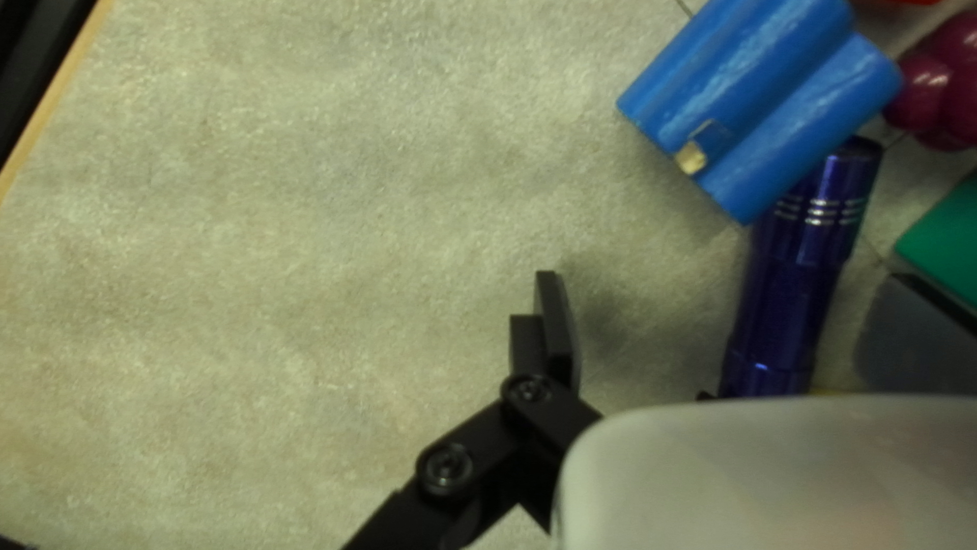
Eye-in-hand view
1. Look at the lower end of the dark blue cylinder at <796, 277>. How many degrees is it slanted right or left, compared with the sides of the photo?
left by 21 degrees
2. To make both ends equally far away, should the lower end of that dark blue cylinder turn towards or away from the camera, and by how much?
turn it towards the camera by 28 degrees
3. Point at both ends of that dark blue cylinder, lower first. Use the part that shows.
<746, 408> and <850, 135>
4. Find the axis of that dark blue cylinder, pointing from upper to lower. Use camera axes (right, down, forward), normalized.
x=-0.02, y=0.85, z=0.53
